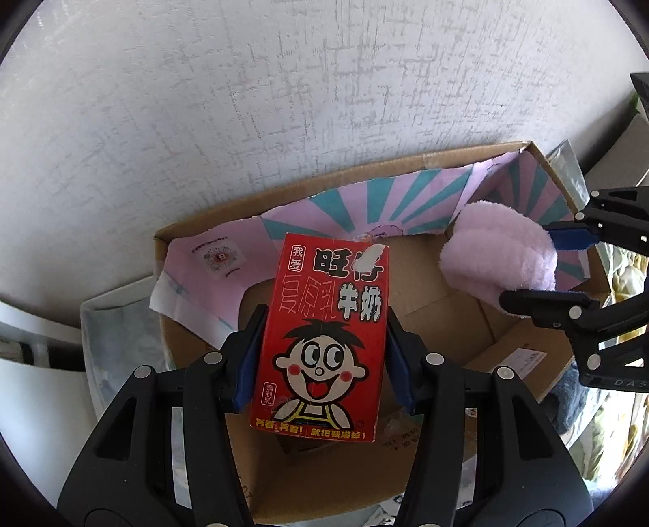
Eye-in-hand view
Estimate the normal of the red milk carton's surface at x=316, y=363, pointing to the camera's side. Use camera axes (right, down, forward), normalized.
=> (0.04, -0.49, -0.87)
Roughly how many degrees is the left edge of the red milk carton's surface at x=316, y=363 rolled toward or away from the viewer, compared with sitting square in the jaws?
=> toward the viewer by 1 degree
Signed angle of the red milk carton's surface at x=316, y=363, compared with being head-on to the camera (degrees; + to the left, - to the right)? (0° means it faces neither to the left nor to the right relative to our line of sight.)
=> 0
